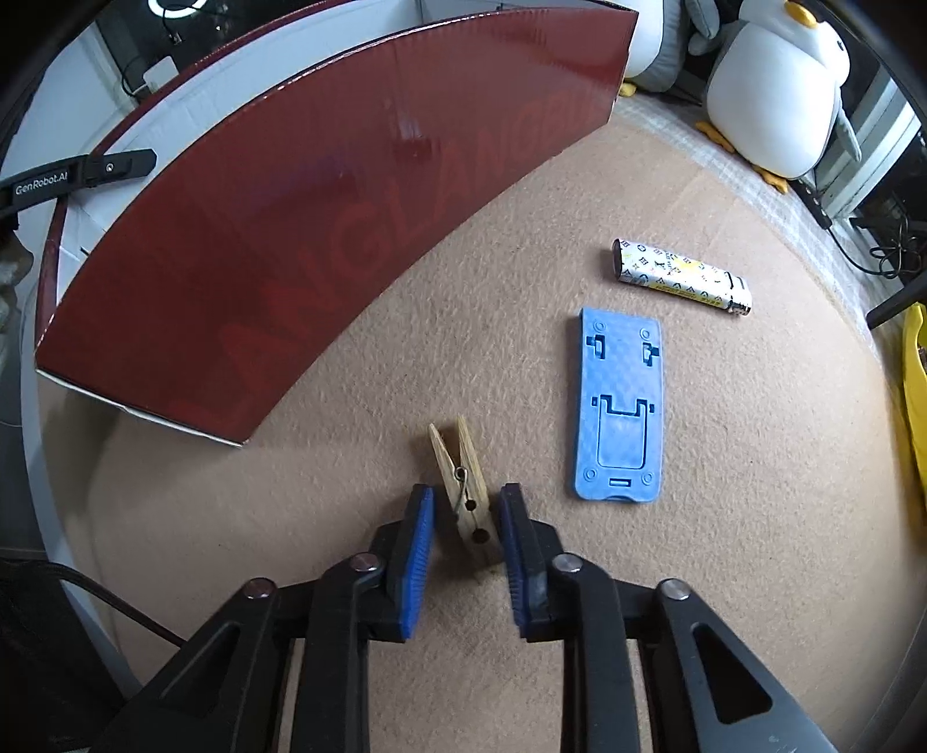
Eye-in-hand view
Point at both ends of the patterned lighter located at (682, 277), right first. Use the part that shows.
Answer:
(752, 302) and (610, 257)
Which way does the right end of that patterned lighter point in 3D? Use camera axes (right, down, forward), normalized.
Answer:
[0.99, 0.14, -0.06]
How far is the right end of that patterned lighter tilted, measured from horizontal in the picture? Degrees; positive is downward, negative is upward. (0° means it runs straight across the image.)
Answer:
18
